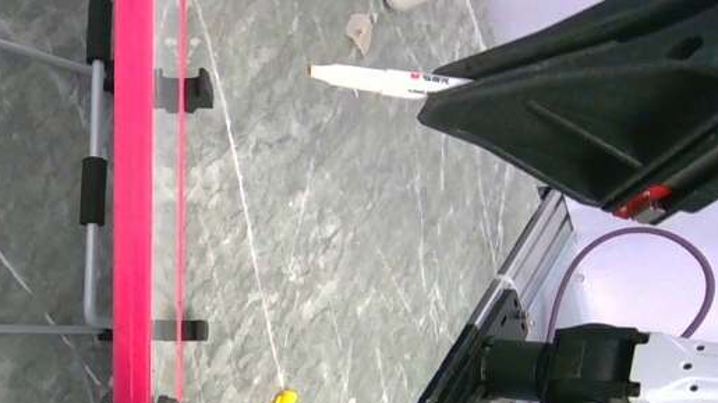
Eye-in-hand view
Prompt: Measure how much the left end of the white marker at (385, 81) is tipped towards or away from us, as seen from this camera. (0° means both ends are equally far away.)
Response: 7 degrees towards

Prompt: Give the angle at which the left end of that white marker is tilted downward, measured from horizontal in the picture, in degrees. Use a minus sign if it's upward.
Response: -6

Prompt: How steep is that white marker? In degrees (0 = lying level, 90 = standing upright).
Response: 45 degrees

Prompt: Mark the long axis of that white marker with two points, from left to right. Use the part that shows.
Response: (307, 73) and (468, 89)

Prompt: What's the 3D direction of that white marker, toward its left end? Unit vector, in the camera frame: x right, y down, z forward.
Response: x=-0.98, y=-0.16, z=-0.11

